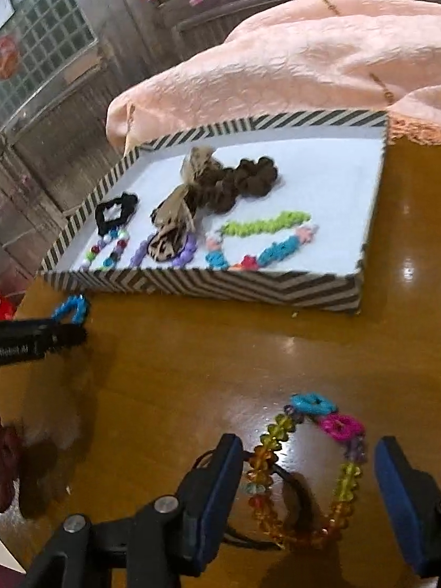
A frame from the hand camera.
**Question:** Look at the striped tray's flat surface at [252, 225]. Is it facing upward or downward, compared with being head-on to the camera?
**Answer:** up

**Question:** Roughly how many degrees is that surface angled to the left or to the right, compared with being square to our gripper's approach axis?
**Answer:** 14° left

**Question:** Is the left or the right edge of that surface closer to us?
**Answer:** right

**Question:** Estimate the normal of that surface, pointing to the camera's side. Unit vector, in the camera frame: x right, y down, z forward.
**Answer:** (-0.40, -0.58, -0.71)

